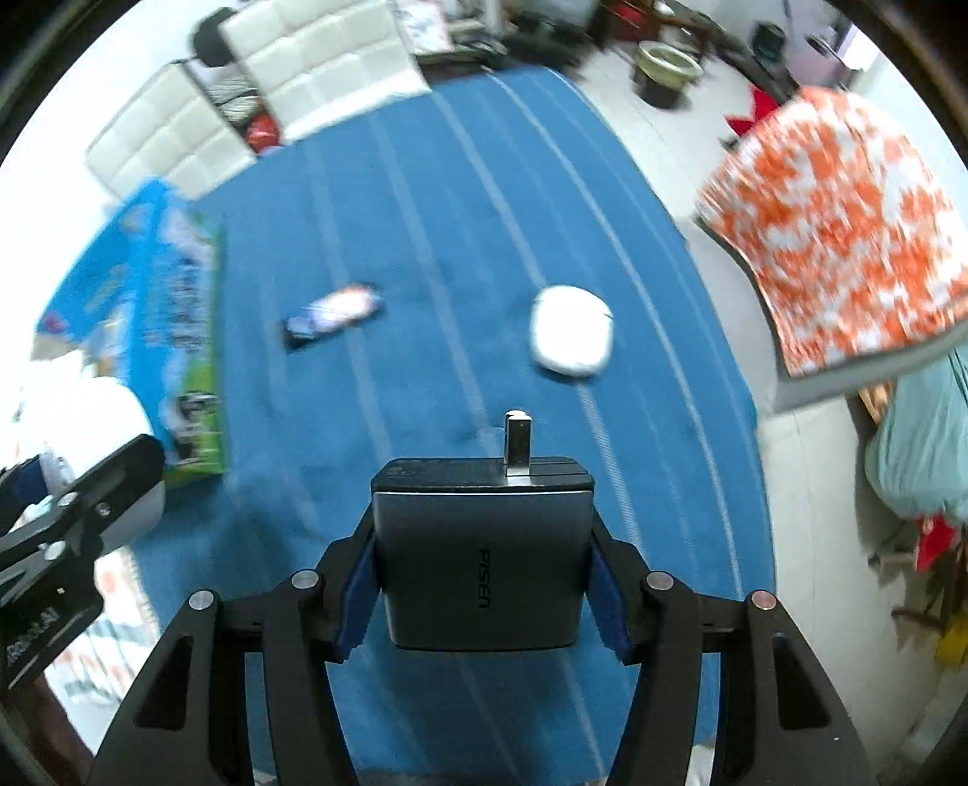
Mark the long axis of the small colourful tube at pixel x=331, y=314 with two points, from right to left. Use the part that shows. x=380, y=293 and x=283, y=338
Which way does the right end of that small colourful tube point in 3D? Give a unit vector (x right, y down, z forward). (0.94, -0.34, -0.01)
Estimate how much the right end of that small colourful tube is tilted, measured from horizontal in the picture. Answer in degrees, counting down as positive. -25
